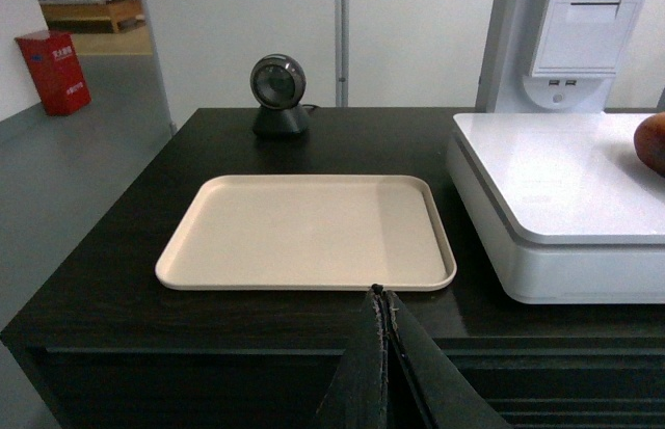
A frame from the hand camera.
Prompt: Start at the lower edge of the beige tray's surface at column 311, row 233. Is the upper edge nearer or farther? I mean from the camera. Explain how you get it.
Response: Normal (right, down, forward): [-0.03, -0.83, -0.55]
Result: Farther

